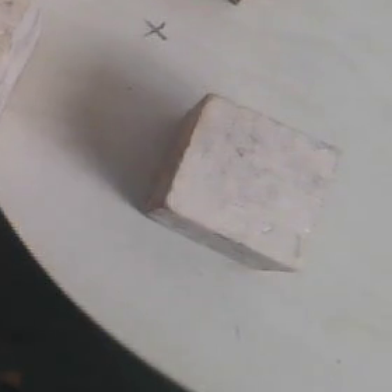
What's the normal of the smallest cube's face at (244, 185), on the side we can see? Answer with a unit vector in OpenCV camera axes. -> (0.18, -0.08, -0.98)
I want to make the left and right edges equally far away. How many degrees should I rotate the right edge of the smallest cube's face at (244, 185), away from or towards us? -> turn it towards us by 14 deg
